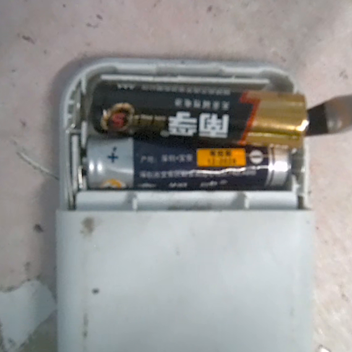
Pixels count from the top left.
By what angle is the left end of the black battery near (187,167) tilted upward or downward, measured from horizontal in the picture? up by 4 degrees
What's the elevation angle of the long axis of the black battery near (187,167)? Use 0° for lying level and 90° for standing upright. 1 degree
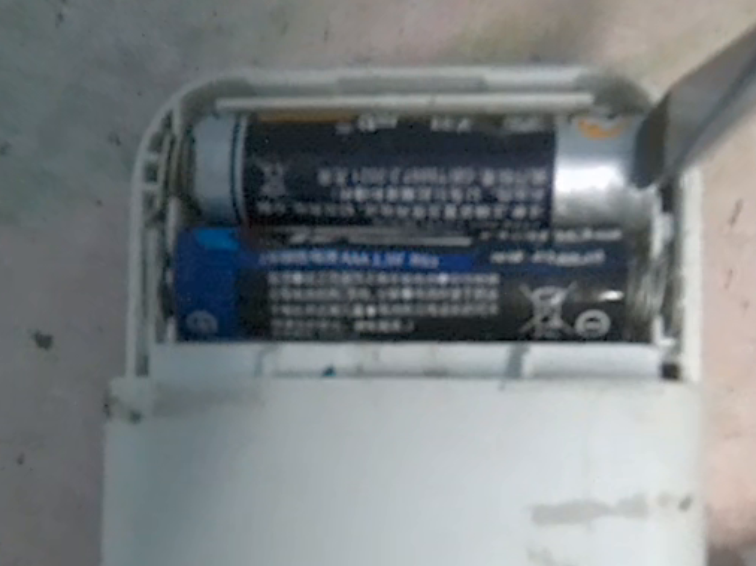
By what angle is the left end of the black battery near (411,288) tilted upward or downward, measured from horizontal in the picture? up by 1 degree
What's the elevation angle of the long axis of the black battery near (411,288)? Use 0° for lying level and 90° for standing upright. 6 degrees
